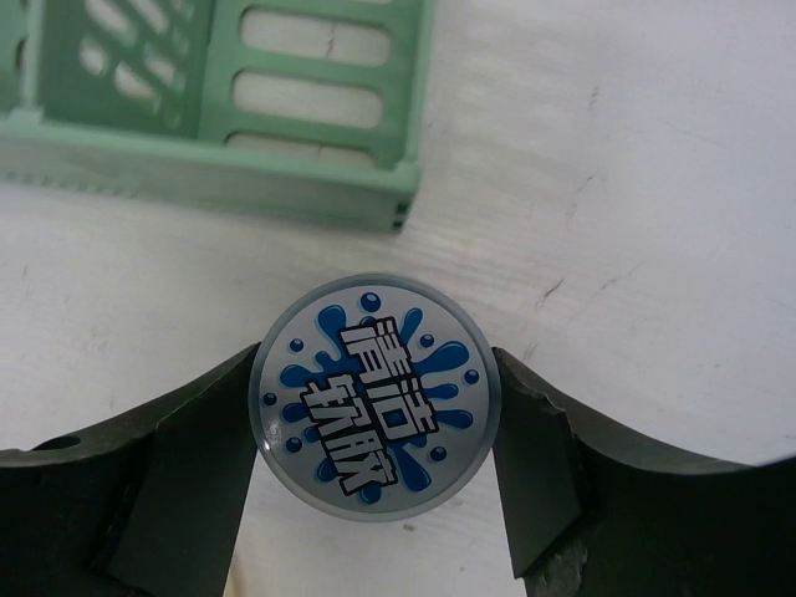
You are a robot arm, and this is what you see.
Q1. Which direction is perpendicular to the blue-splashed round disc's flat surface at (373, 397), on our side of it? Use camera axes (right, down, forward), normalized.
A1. x=0.02, y=0.04, z=-1.00

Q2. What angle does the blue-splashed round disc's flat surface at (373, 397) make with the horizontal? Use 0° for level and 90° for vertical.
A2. 1°

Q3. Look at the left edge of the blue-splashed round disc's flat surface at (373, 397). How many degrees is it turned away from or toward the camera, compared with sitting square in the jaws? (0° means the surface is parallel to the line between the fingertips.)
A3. Toward by 1°

